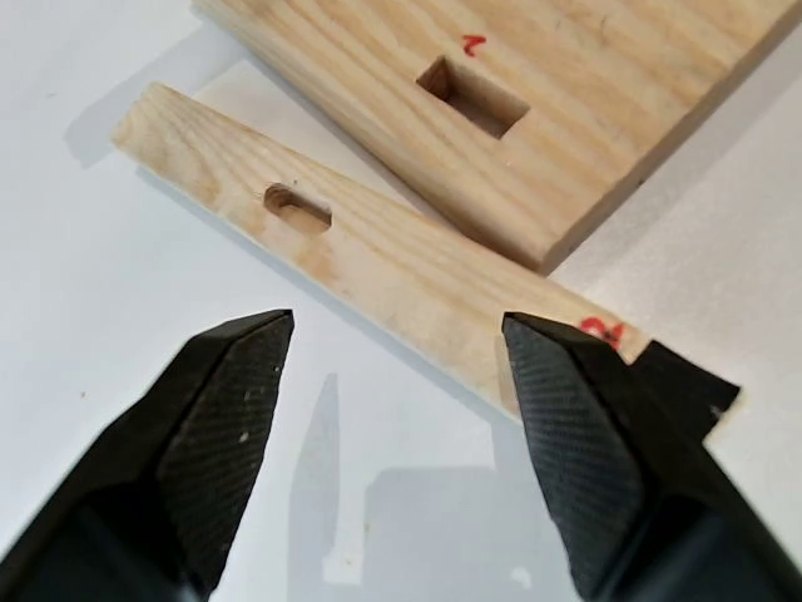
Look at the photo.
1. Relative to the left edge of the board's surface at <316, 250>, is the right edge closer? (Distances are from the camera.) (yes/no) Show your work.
Normal (right, down, forward): [-0.26, -0.23, -0.94]
Result: Yes
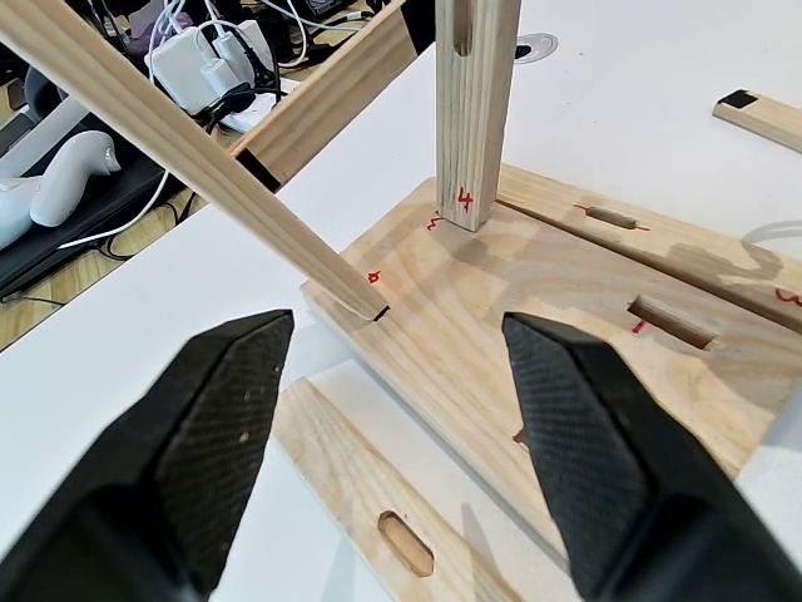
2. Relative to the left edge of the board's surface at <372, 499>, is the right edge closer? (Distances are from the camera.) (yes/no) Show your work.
Normal (right, down, forward): [-0.28, -0.56, -0.78]
Result: Yes
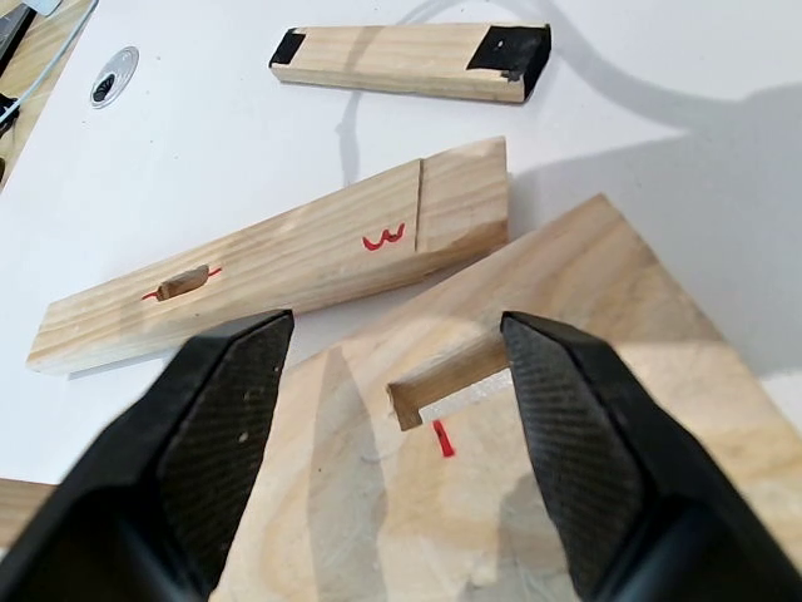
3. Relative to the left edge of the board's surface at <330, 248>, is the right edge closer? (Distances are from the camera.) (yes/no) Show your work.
Normal (right, down, forward): [-0.37, -0.35, -0.86]
Result: Yes
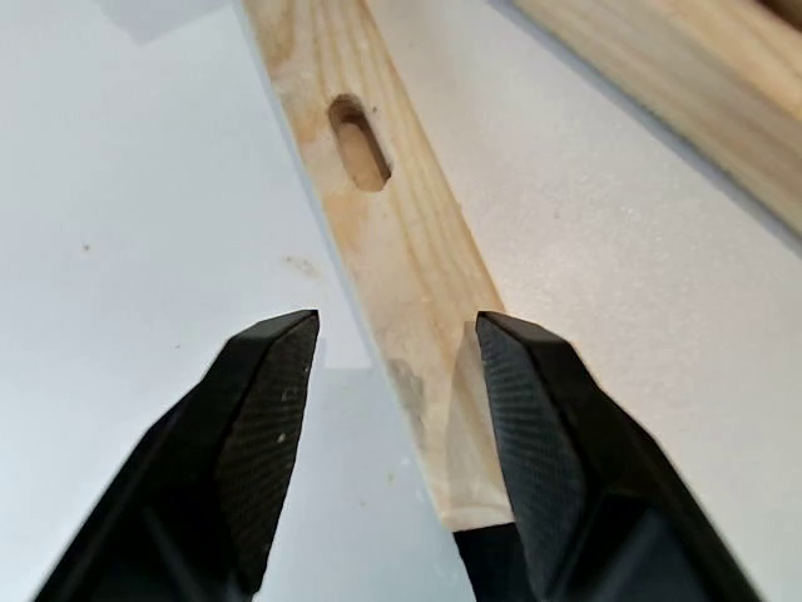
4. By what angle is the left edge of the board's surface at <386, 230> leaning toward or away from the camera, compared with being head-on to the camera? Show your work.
Normal (right, down, forward): [-0.12, -0.15, -0.98]
Result: Away by 9°
